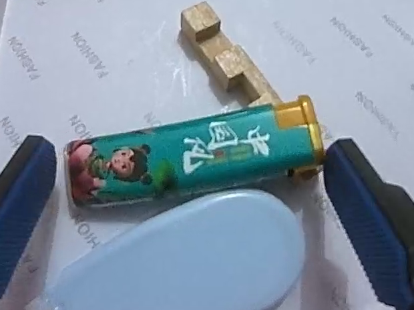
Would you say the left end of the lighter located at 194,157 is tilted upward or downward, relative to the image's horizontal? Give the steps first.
Ends: left 67,178; right 320,128
Result: Down.
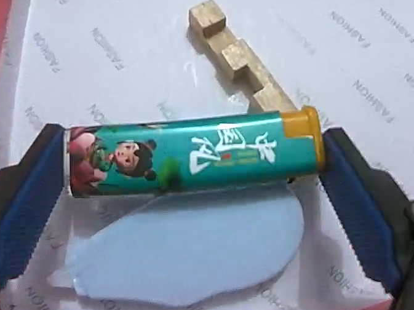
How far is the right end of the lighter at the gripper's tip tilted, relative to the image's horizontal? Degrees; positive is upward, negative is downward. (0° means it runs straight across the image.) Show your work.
Ends: right 322,139; left 65,164
Result: 6
